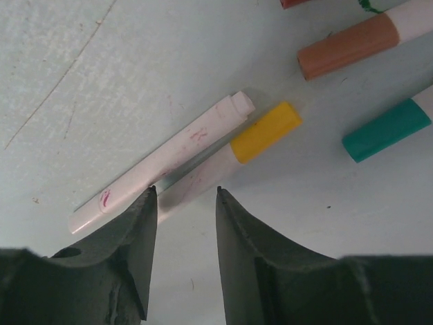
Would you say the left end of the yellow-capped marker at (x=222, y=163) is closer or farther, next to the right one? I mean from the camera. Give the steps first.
Ends: left (x=153, y=215); right (x=295, y=110)
Axis, right to left (right, down, forward): (-0.73, 0.55, 0.41)
Result: Farther.

